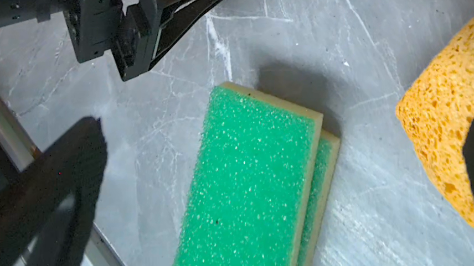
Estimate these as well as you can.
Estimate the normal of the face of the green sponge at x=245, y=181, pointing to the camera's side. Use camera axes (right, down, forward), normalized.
(-0.47, 0.17, -0.86)

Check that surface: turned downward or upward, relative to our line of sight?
Downward.

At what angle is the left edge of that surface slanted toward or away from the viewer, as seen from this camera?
Away from the viewer by 28 degrees.

